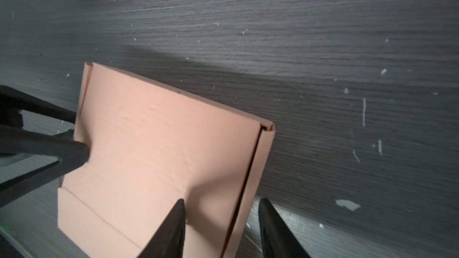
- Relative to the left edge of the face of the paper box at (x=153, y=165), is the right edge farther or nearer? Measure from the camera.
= Nearer
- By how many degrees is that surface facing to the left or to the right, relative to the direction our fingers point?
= Left by 23 degrees
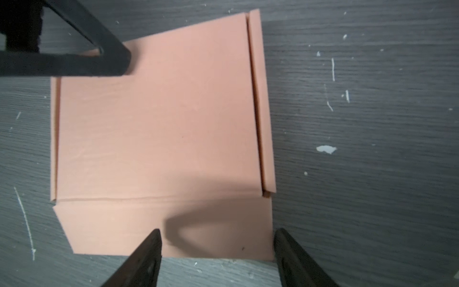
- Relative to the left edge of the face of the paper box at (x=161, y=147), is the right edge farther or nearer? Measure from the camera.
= Nearer
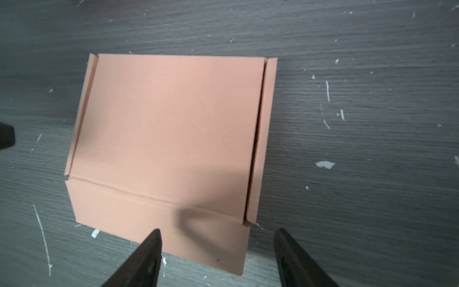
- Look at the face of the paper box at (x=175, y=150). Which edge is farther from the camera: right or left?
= Left
